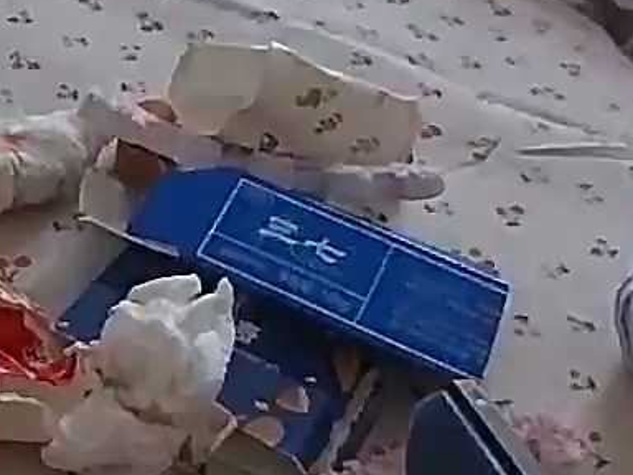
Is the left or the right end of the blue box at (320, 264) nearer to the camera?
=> right
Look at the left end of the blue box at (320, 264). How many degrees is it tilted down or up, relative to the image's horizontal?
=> up by 24°
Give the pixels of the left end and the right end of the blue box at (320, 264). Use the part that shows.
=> (141, 185) and (498, 343)
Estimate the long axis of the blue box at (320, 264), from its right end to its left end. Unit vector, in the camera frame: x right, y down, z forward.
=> x=-0.90, y=-0.39, z=0.18
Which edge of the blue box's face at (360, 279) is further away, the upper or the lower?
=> upper
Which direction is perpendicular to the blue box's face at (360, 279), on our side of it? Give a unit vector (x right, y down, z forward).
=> x=0.06, y=-0.51, z=-0.86
